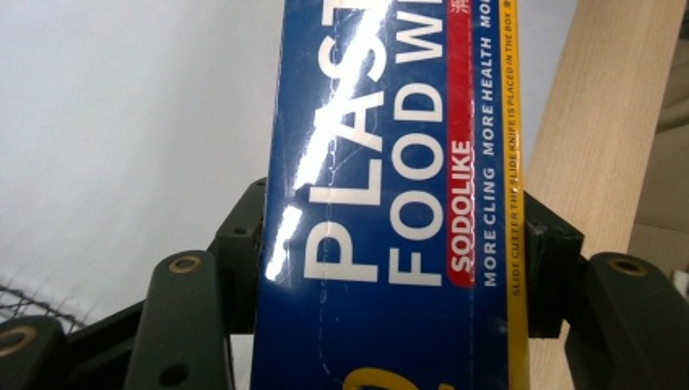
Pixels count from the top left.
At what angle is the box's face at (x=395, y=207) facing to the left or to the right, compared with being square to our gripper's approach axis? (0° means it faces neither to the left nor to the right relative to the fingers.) to the left by 5°
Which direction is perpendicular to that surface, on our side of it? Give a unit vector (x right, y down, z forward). [-0.08, -0.17, -0.98]
